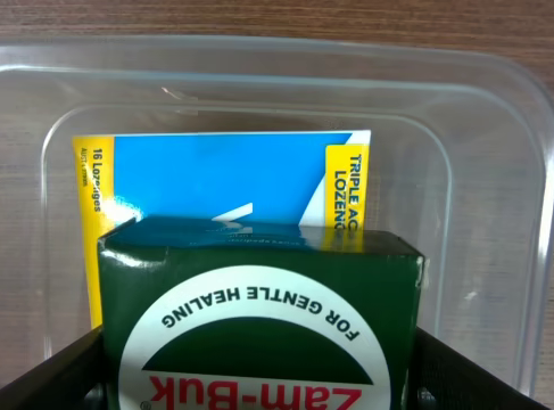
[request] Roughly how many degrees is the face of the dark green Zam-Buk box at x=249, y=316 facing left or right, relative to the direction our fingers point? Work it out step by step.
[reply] Normal (right, down, forward): x=-0.02, y=0.14, z=-0.99
Fingers: x=-0.02, y=-0.42, z=0.91
Result: left by 2 degrees
